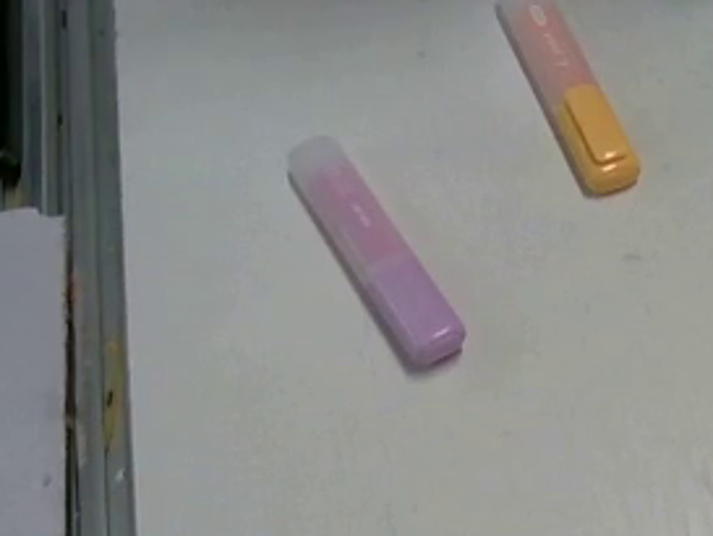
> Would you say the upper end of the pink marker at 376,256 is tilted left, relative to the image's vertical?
Yes
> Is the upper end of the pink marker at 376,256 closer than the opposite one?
No
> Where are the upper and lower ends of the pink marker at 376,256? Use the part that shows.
301,144 and 446,359
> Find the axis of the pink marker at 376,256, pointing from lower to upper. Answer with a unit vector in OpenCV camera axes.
(-0.42, -0.65, 0.64)
